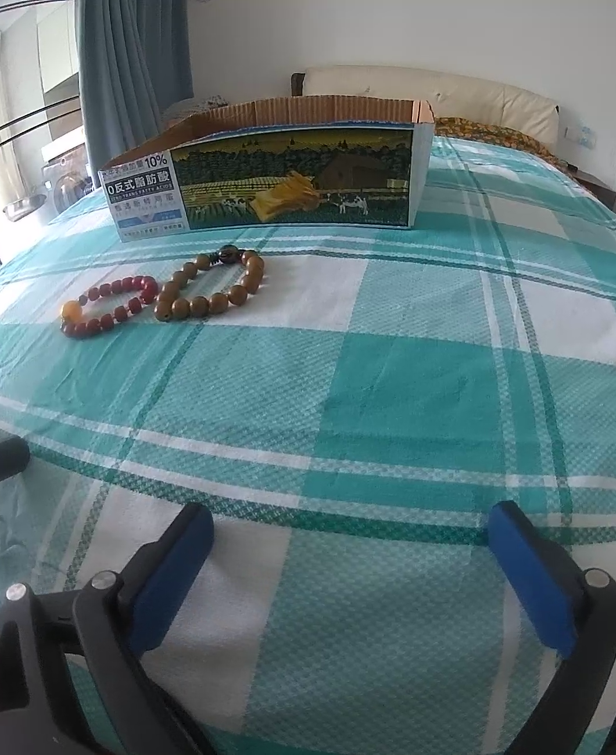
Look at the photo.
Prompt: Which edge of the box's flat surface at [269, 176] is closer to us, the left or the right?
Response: the right edge

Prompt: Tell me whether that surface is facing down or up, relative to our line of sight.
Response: down

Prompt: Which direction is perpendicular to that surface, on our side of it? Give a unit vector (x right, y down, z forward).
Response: x=-0.18, y=0.76, z=-0.62

